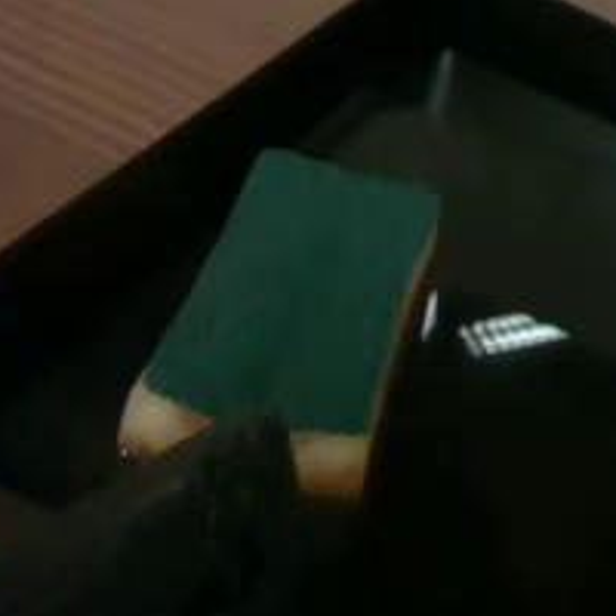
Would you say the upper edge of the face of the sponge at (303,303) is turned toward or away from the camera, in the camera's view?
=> Away.
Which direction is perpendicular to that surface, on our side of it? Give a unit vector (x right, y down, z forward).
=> (0.11, -0.65, -0.76)
